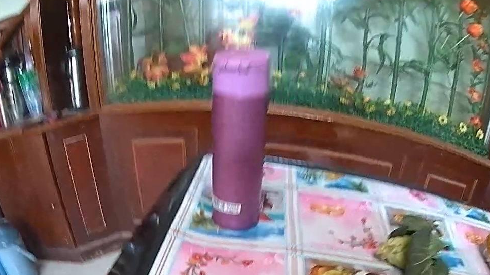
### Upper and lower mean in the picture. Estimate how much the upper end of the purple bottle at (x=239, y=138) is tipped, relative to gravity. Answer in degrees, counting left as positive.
0

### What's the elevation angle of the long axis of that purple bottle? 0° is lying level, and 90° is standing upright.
89°

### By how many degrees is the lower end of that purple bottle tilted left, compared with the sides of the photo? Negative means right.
3

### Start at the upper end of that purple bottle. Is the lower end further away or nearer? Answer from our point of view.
Further away

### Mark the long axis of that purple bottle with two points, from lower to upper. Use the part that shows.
(x=234, y=229) and (x=243, y=49)

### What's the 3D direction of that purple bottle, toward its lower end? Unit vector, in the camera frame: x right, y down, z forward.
(-0.06, 0.95, 0.30)

